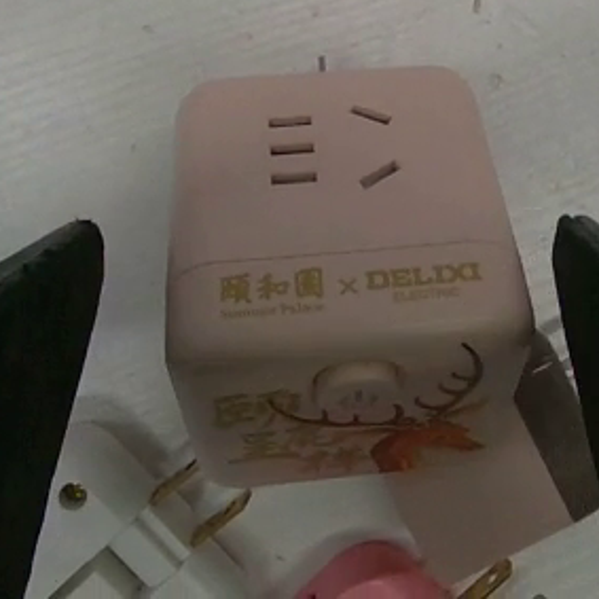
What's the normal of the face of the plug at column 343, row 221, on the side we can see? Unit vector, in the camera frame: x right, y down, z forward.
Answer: (-0.06, -0.51, -0.86)
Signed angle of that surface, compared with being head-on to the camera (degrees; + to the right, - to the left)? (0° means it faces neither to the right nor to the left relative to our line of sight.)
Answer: -1
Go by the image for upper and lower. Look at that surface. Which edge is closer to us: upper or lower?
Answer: the lower edge
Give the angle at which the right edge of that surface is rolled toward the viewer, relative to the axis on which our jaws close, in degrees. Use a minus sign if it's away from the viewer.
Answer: 0
